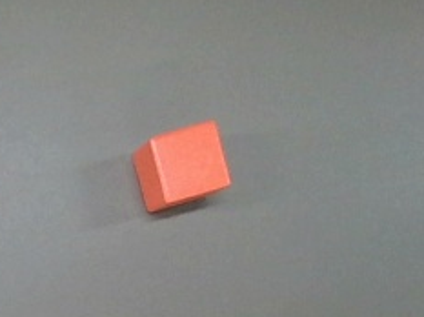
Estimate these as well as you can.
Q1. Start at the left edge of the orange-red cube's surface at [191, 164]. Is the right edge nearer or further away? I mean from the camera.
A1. further away

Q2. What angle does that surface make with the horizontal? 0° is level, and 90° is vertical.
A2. 2 deg

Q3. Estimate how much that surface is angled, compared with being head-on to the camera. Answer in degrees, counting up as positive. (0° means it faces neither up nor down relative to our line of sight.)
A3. 10

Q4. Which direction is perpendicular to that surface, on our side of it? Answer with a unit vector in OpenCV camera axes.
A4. x=0.32, y=-0.18, z=-0.93

